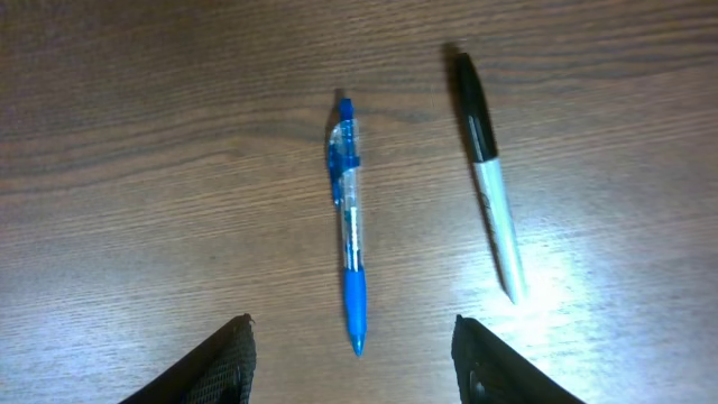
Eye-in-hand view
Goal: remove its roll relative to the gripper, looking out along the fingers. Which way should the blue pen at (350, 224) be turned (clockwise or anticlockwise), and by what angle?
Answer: Turn it 5° clockwise
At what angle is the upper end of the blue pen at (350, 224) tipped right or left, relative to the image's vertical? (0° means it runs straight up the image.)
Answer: 5° left
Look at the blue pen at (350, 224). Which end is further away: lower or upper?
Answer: Lower
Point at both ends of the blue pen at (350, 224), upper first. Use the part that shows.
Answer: (340, 99) and (361, 355)
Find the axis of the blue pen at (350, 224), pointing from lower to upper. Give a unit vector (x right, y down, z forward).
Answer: x=-0.07, y=-0.97, z=-0.23
